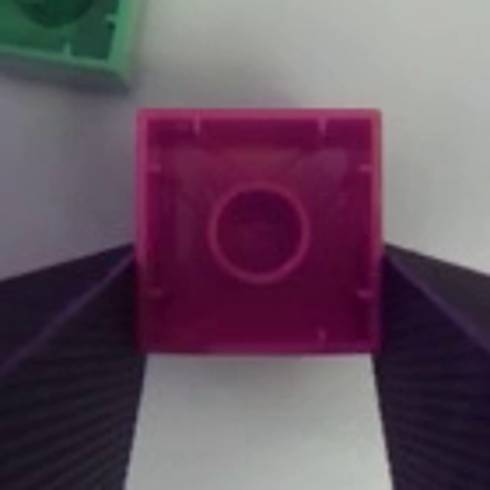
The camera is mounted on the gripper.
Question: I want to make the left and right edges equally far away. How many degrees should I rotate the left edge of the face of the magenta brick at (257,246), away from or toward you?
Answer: Turn it 1 degree toward me

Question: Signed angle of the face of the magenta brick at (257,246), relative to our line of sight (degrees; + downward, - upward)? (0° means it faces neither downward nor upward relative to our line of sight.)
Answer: 2

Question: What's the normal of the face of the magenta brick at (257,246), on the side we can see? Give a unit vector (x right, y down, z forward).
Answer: [-0.02, 0.04, -1.00]

